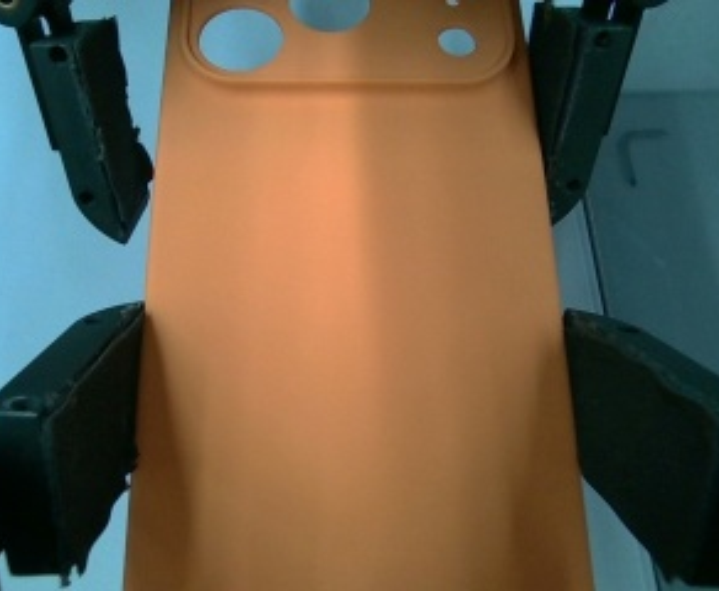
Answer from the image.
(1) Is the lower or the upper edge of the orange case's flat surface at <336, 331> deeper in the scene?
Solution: the upper edge
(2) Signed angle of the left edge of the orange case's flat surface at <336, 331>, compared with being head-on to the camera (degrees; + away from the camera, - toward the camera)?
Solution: -4
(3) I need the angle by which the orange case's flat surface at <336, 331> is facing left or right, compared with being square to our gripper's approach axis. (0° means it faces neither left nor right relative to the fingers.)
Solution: 1° left
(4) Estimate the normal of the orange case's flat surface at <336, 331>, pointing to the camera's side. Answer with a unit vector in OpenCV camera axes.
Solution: x=0.11, y=-0.25, z=-0.96
